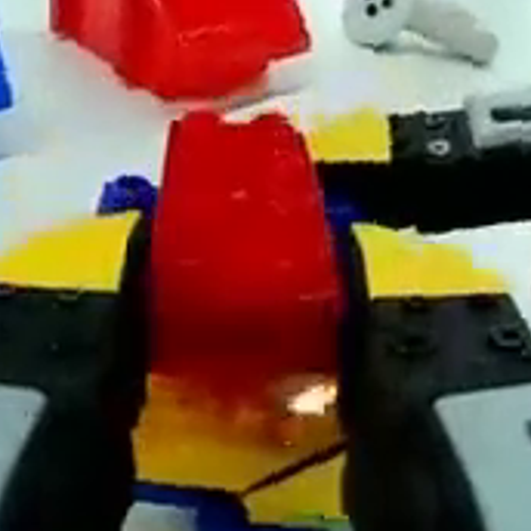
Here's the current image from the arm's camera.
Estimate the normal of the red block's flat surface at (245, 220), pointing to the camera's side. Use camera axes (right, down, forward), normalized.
[-0.04, -0.75, -0.66]

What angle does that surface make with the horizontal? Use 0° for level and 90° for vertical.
11 degrees.

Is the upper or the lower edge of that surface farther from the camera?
The upper edge.

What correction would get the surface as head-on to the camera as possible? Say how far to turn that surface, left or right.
Turn it 6 degrees right.

